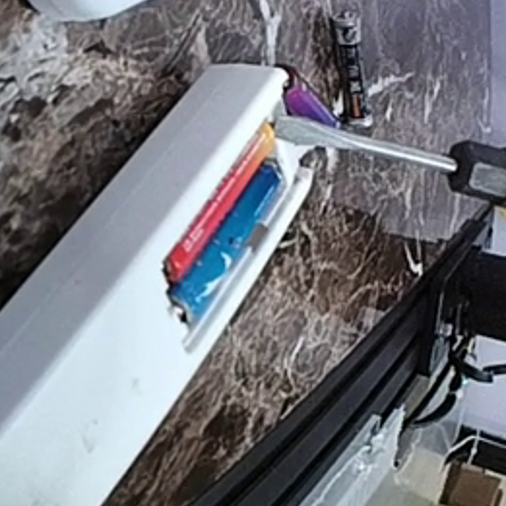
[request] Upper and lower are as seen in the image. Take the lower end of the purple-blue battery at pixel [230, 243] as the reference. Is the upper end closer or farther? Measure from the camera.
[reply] Farther
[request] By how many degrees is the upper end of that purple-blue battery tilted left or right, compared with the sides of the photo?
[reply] Right by 33°
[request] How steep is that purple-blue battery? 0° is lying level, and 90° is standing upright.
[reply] 2°
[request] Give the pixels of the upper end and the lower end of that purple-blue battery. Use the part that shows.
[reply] [278, 167] and [179, 318]
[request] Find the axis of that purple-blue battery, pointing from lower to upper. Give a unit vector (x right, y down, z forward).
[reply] (0.45, -0.70, 0.56)
